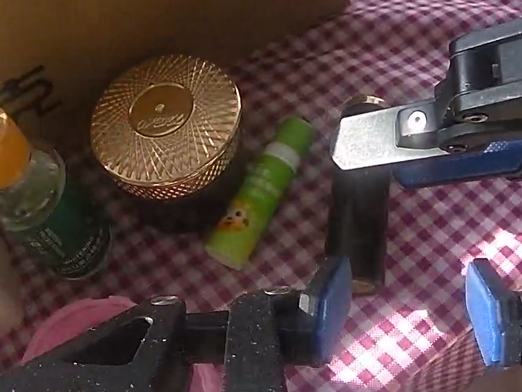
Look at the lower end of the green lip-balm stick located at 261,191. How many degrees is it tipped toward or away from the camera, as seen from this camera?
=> toward the camera by 24°
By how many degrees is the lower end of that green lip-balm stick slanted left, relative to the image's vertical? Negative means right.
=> 29
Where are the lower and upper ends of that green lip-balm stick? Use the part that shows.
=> 222,263 and 303,119
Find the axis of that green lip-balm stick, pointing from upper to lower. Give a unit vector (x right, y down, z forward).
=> (-0.46, 0.80, -0.39)
